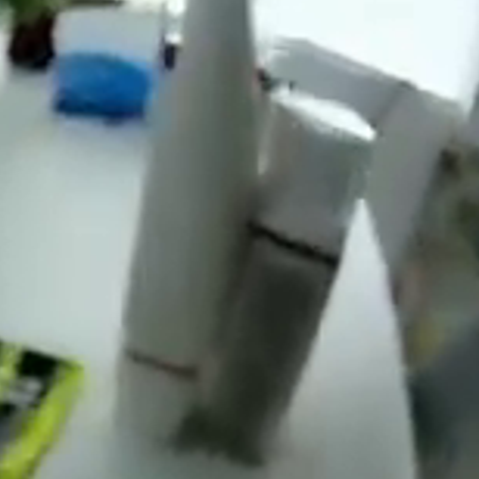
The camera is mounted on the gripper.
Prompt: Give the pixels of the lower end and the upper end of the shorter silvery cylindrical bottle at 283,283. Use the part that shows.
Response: 218,463 and 330,102

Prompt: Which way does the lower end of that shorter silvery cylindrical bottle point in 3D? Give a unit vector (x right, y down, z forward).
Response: x=-0.29, y=0.92, z=0.26

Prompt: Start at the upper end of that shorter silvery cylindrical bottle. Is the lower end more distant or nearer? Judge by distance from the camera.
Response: more distant

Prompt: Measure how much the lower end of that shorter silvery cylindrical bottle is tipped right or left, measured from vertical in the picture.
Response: 17 deg left

